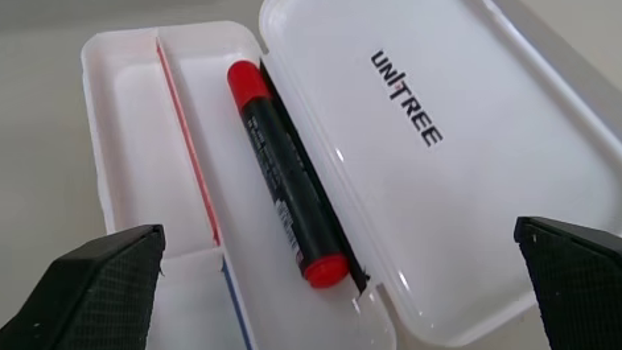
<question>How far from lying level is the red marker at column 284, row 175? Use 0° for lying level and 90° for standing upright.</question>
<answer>1 degree.</answer>
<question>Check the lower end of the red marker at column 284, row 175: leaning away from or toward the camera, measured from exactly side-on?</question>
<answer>Toward the camera.</answer>
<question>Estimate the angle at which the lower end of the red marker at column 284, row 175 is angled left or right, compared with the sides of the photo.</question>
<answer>Right by 23 degrees.</answer>
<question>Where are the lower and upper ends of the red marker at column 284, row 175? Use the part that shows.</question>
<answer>column 331, row 286 and column 235, row 62</answer>
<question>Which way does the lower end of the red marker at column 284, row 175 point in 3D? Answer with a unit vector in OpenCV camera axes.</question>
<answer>[0.34, 0.73, -0.60]</answer>
